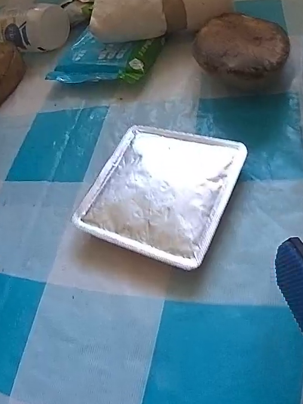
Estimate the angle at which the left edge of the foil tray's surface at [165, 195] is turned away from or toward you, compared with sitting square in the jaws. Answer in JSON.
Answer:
{"direction": "away", "degrees": 17}
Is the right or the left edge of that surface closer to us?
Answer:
Right
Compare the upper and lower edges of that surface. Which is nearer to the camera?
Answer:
Lower
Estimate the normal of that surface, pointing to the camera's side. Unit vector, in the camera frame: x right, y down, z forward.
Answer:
x=-0.25, y=-0.52, z=-0.81
